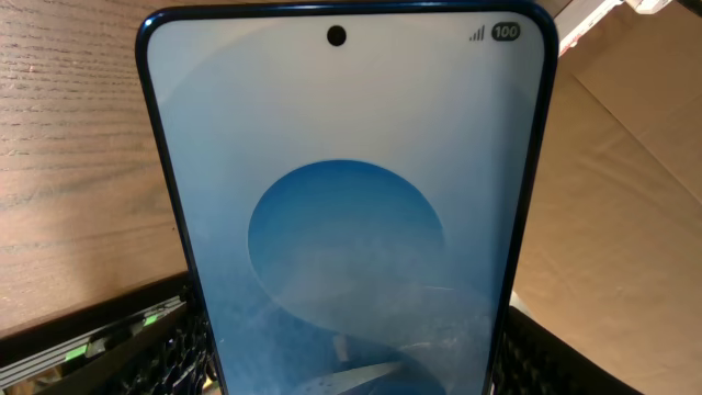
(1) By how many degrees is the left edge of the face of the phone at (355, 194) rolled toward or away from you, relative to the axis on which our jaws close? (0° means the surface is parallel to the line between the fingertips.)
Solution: 3 deg away
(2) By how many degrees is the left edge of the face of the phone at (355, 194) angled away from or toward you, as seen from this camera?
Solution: 3 deg away
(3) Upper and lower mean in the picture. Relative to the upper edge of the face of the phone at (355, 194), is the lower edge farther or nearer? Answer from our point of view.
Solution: farther
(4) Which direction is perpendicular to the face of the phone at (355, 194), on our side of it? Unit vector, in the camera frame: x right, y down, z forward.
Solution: x=-0.06, y=0.38, z=-0.92
